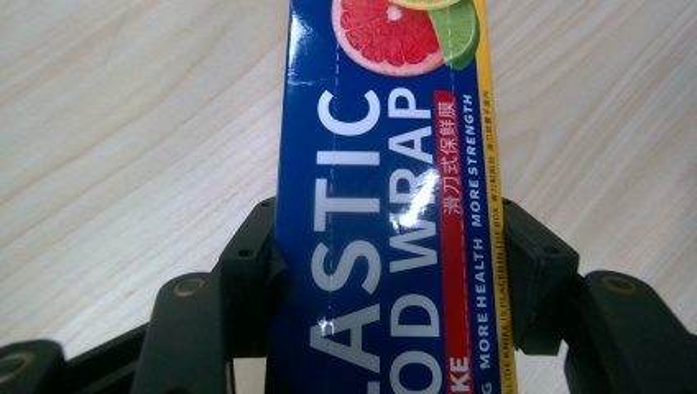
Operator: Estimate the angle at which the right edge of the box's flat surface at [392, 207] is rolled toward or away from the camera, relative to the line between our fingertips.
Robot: Away by 1 deg.
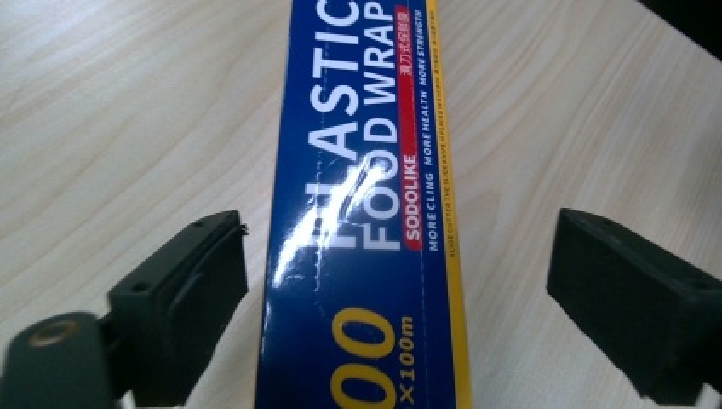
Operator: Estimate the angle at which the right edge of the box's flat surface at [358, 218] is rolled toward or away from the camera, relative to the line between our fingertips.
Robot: Away by 7 deg.
